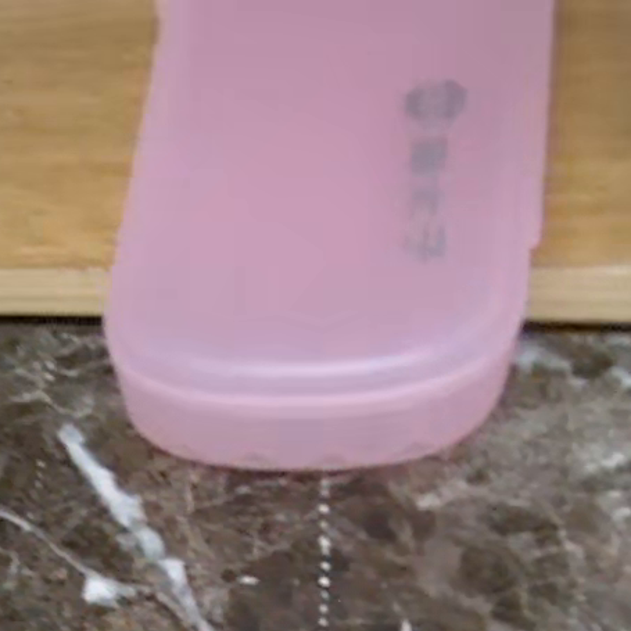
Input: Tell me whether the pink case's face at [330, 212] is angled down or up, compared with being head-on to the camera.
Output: Up.
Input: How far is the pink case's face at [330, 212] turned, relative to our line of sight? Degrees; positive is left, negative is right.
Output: 2
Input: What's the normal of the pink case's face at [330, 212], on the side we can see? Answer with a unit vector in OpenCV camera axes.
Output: (-0.02, -0.69, -0.72)
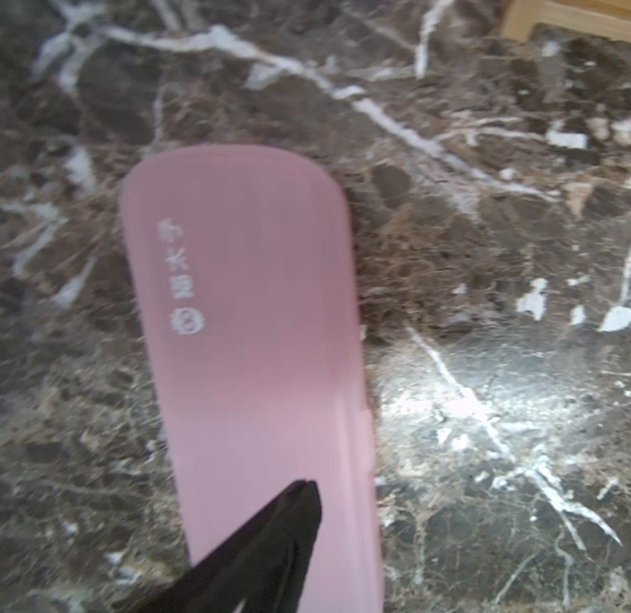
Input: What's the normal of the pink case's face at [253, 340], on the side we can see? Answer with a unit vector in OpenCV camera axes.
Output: (-0.27, 0.18, -0.95)
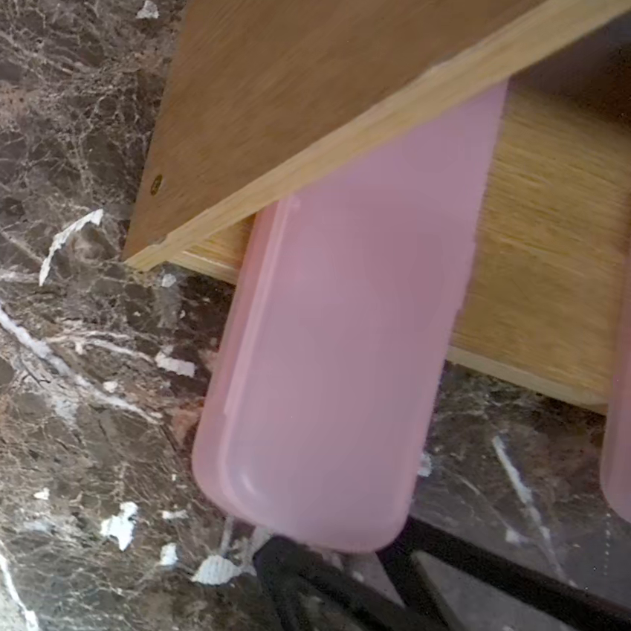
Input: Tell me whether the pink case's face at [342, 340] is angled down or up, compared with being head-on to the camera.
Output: Up.
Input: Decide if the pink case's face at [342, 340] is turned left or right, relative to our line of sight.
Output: Right.
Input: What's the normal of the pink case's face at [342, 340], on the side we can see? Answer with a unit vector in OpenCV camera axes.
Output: (0.61, -0.16, -0.77)
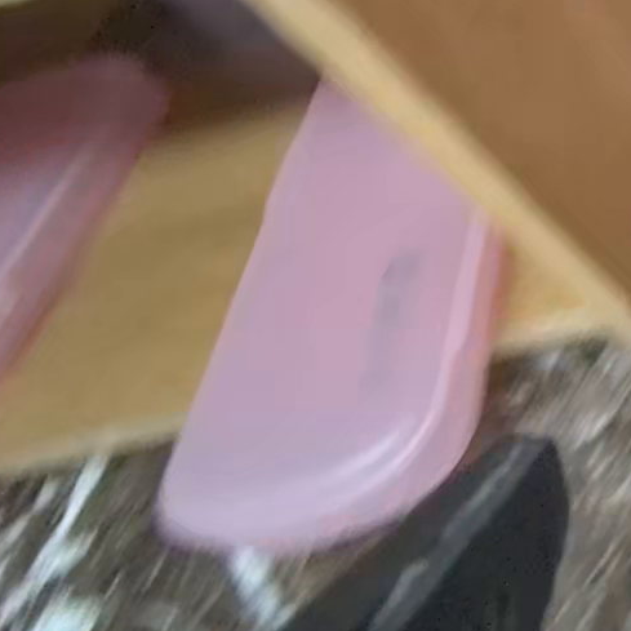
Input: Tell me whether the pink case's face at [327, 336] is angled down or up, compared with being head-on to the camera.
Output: Up.
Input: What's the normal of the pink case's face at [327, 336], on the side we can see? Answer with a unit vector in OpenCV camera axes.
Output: (-0.60, -0.47, -0.65)
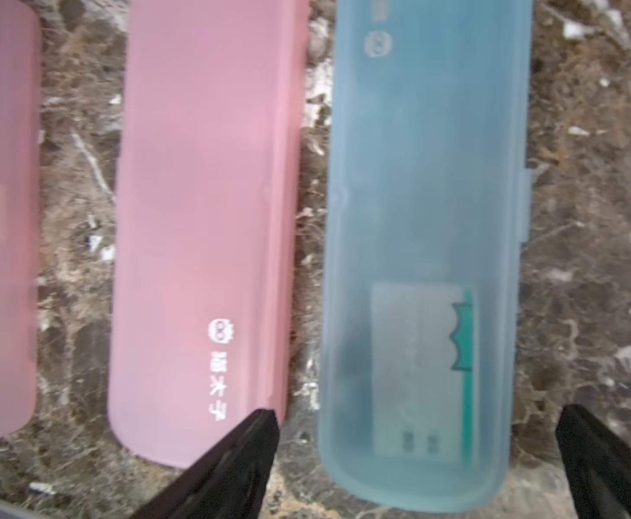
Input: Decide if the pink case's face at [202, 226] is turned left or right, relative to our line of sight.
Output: Left.
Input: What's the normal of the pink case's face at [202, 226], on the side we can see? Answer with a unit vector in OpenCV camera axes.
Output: (-0.44, -0.03, -0.90)
